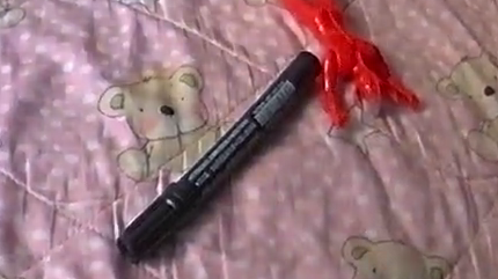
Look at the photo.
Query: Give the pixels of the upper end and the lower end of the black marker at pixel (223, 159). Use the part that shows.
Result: (317, 57) and (123, 255)
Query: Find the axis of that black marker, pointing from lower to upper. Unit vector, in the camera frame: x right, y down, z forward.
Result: [0.59, -0.56, 0.58]
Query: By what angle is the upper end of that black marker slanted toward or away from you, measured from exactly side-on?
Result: Away by 34 degrees
